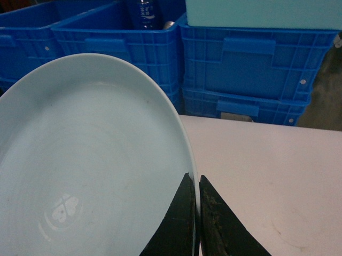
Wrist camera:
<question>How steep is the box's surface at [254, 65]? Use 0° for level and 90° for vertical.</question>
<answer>87°</answer>
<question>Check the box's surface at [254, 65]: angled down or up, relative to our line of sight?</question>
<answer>Down</answer>
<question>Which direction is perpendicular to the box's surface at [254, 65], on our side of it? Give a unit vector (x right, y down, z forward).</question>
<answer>x=-0.30, y=0.65, z=-0.70</answer>
